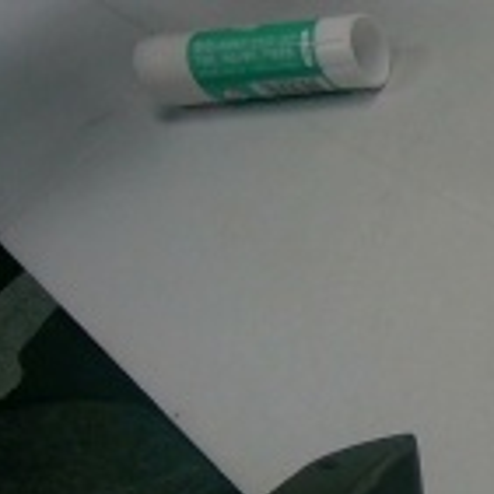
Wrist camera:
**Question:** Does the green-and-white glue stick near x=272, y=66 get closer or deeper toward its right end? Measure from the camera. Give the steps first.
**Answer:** Ends: right x=391, y=59; left x=137, y=74
Axis, left to right (right, down, forward): (0.75, -0.05, -0.66)
Result: closer

